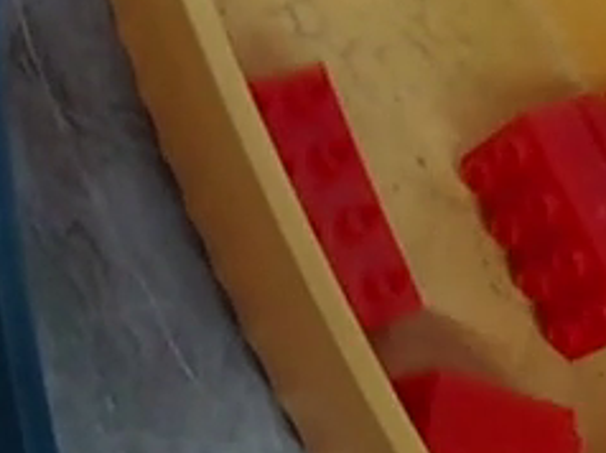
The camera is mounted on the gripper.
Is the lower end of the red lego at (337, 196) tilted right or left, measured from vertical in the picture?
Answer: right
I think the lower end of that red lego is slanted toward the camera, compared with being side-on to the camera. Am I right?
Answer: yes
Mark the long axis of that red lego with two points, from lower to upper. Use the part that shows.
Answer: (397, 323) and (282, 67)
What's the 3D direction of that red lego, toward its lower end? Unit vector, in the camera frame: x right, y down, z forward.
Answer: [0.41, 0.90, -0.15]
